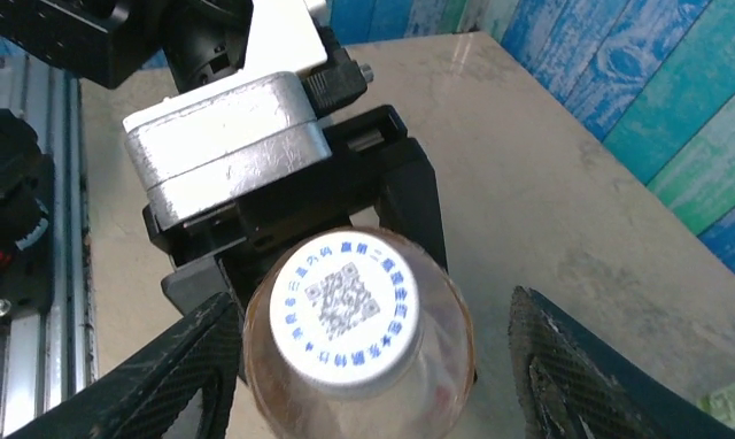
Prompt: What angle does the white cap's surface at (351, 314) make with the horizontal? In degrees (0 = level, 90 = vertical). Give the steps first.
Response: Normal (right, down, forward): x=-0.03, y=-0.40, z=-0.92
Up: x=0.15, y=-0.58, z=-0.80
Result: 16°

